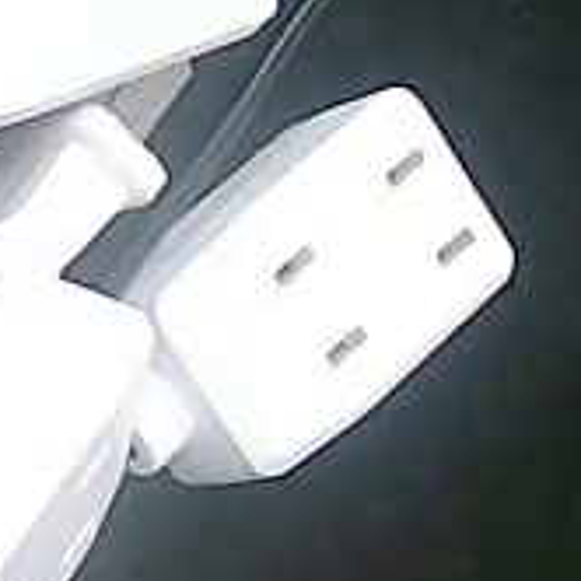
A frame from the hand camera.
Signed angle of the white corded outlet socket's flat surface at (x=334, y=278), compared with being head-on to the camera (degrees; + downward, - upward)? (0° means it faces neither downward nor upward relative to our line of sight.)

-7

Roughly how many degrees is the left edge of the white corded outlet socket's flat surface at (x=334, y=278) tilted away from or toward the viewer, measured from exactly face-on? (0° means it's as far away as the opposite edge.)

toward the viewer by 41 degrees

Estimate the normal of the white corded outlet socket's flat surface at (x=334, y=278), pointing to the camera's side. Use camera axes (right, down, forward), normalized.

x=0.64, y=-0.08, z=-0.77

